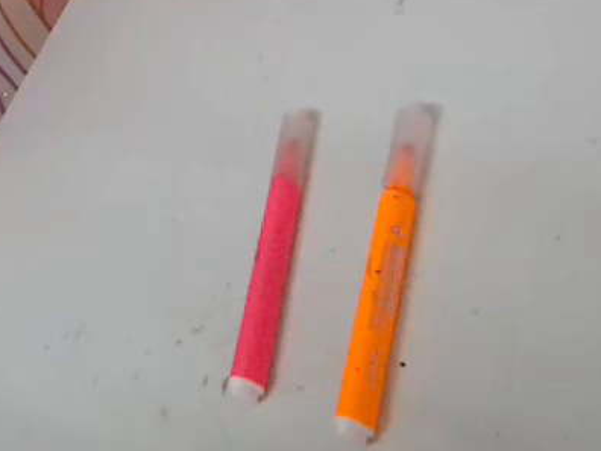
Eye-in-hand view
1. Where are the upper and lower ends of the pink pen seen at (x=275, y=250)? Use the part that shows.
(x=301, y=108) and (x=247, y=399)
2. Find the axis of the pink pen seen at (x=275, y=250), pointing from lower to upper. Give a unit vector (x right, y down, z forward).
(0.17, -0.86, 0.48)
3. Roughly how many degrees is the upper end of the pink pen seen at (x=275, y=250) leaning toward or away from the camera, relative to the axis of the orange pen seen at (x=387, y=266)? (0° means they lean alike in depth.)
1° away from the camera
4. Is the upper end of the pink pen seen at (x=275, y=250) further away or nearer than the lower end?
further away
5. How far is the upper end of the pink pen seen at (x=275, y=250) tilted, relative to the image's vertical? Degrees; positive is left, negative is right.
-10
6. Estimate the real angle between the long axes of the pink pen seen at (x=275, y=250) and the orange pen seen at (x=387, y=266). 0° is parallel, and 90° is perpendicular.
4°
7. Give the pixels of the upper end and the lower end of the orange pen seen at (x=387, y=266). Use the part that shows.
(x=419, y=102) and (x=354, y=439)
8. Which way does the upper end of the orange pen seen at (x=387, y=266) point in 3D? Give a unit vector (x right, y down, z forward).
(0.24, -0.85, 0.46)
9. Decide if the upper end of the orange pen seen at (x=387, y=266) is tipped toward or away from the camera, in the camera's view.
away from the camera
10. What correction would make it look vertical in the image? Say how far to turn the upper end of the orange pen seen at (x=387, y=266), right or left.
turn it 11° left
